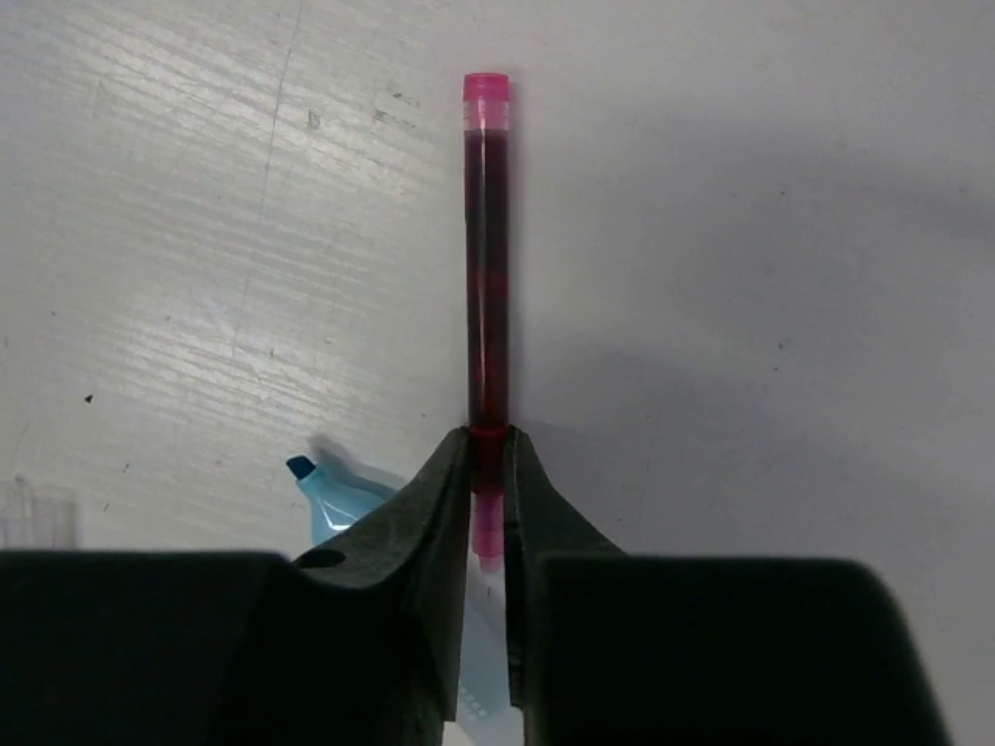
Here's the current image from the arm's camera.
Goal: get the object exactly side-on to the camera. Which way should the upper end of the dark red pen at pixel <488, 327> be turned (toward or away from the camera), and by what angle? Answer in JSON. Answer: {"turn": "away", "degrees": 14}
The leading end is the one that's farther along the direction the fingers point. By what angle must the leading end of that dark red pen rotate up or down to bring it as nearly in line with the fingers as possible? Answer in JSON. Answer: {"turn": "down", "degrees": 56}
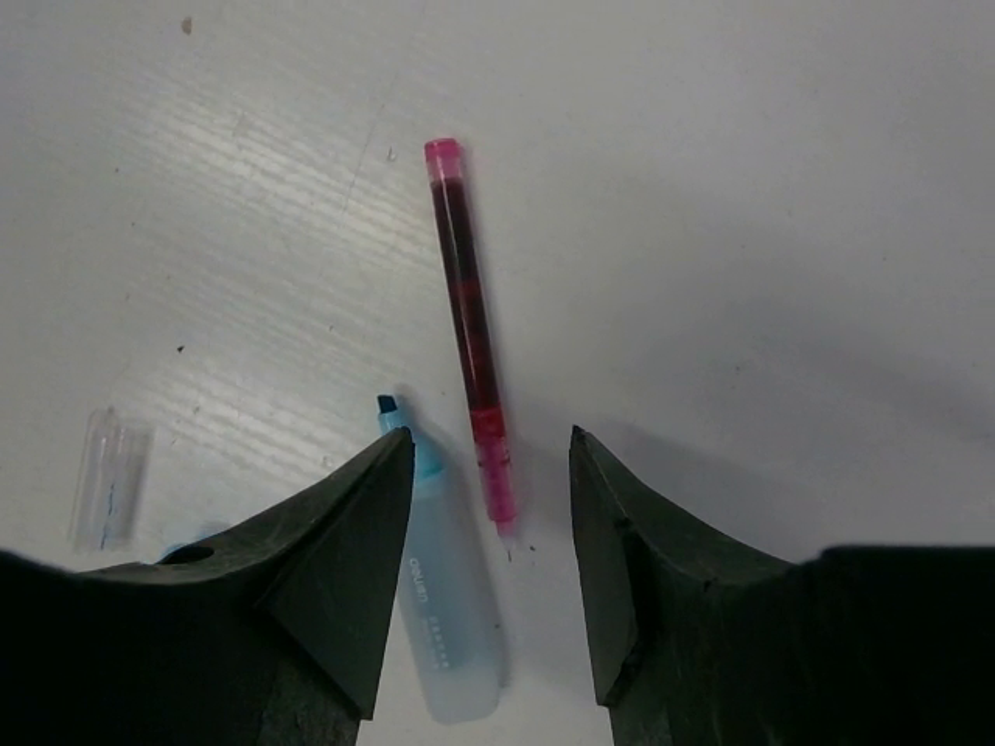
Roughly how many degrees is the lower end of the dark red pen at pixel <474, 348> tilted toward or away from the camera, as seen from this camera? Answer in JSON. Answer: {"direction": "away", "degrees": 7}
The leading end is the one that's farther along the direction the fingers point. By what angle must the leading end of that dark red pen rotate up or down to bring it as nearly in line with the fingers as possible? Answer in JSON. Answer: {"turn": "down", "degrees": 49}
